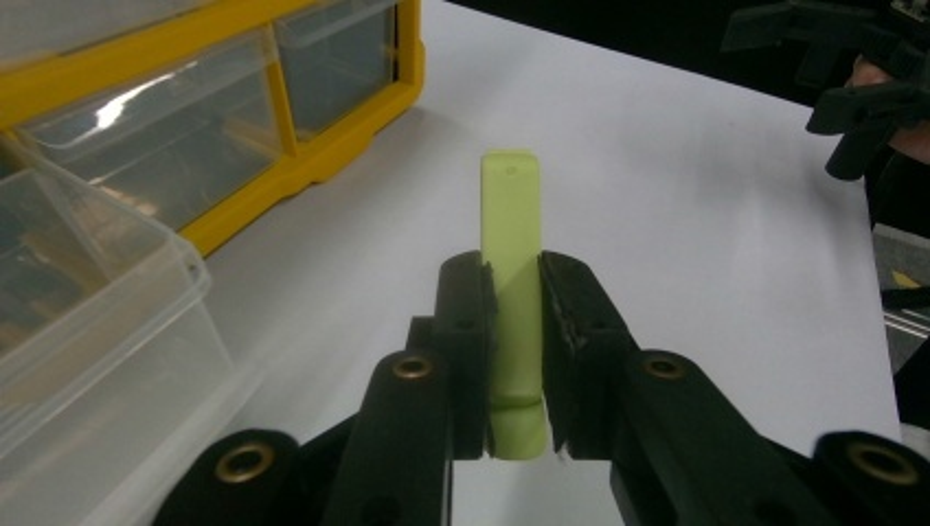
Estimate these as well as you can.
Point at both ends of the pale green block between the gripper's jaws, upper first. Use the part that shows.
(508, 151) and (520, 459)
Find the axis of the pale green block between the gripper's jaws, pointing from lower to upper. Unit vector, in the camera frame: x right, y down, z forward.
[-0.03, -0.99, 0.15]
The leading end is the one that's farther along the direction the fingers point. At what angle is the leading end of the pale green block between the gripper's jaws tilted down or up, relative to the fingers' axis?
63 degrees up
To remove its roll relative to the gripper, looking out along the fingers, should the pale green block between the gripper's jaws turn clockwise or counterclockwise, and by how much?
turn it 2 degrees clockwise
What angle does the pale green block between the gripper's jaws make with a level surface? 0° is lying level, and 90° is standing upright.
33 degrees
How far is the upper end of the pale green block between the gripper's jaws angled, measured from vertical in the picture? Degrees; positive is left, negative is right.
2
